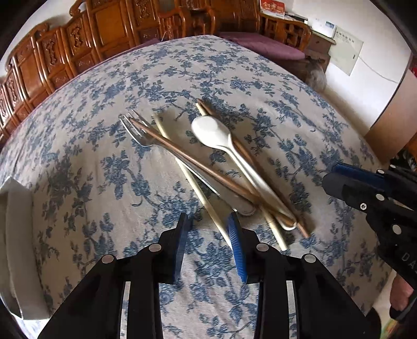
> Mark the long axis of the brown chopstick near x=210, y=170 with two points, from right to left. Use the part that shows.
x=293, y=224 and x=127, y=118
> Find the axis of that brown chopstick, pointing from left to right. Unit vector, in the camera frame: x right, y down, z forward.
(0.81, 0.51, -0.29)
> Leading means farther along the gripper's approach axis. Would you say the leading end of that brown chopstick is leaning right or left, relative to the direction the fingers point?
left
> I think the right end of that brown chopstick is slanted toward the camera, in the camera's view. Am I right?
yep
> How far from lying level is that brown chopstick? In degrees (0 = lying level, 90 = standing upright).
0°
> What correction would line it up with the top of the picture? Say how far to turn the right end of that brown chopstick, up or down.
turn it 33° up
